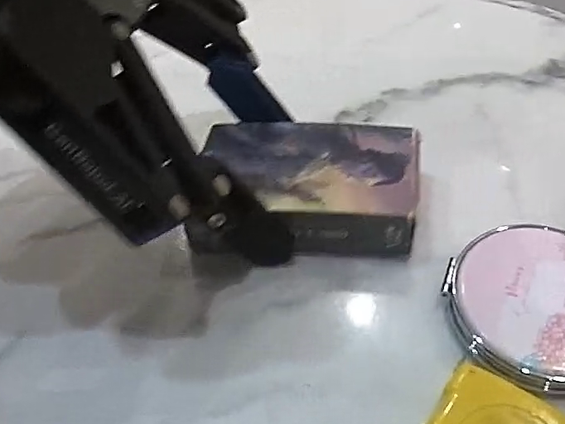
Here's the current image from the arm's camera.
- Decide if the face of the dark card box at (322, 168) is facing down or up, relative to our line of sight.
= Up
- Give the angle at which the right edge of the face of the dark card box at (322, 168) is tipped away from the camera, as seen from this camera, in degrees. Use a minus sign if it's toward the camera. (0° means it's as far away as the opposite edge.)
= -2
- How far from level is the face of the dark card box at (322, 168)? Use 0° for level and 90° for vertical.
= 3°
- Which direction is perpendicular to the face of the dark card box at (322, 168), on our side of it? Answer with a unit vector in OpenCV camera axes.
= (-0.08, -0.68, -0.73)
